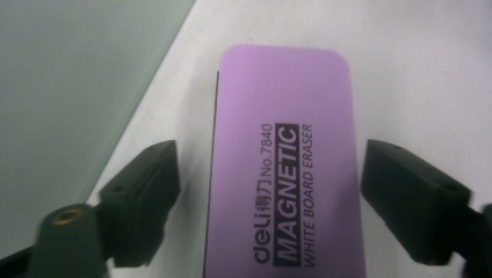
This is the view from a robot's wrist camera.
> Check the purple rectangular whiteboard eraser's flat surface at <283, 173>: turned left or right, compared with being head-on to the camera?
right
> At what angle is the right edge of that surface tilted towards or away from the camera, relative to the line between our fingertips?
away by 5 degrees
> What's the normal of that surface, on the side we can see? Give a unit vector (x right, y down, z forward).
x=0.09, y=-0.26, z=-0.96
